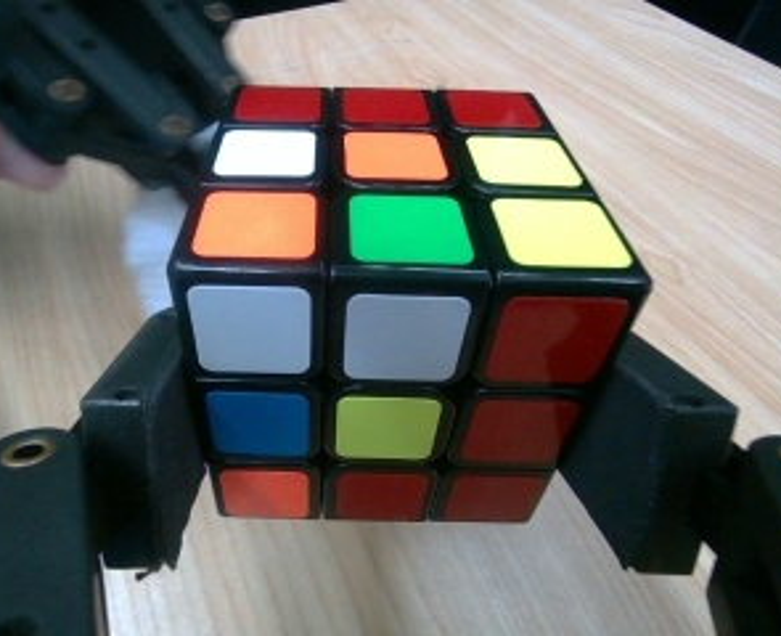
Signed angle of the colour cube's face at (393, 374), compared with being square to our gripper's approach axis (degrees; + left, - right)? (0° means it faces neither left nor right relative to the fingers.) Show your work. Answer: Normal (right, down, forward): x=0.09, y=0.64, z=-0.76
Fingers: x=-0.12, y=-0.31, z=0.94
Result: 1
